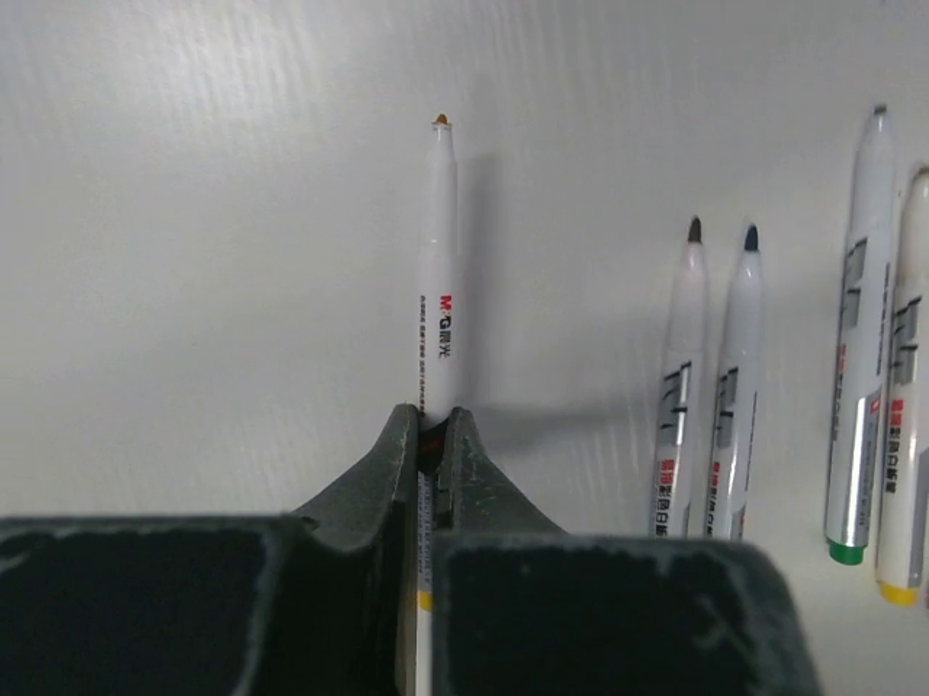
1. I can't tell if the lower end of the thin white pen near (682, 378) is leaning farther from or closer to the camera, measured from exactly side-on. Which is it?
Farther from the camera
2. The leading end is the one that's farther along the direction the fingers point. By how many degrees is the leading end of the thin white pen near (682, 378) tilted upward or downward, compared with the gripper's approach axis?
50 degrees upward
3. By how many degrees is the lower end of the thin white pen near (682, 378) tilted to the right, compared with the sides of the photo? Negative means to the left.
-5
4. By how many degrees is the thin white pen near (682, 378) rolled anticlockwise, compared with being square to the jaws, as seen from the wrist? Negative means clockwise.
-2
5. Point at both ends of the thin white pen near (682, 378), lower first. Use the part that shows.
(667, 538) and (696, 218)
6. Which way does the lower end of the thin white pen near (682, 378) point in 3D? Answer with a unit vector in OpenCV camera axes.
x=-0.02, y=0.99, z=0.17
